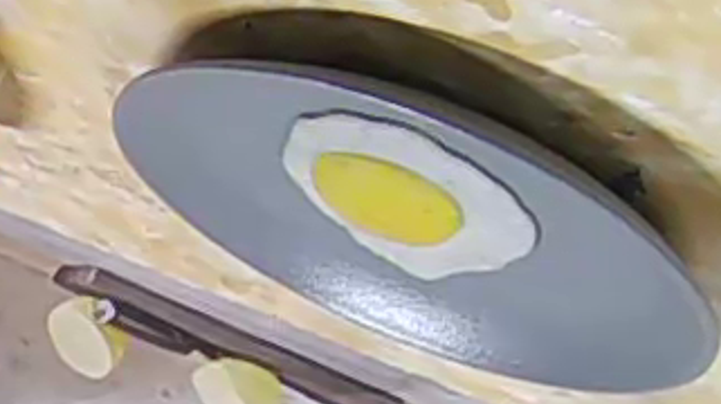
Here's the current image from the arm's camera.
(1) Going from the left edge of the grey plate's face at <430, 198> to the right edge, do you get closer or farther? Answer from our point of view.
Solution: Closer.
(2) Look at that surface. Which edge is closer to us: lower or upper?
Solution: Upper.
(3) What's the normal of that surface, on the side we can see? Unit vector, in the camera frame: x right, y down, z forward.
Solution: x=-0.42, y=0.81, z=-0.42
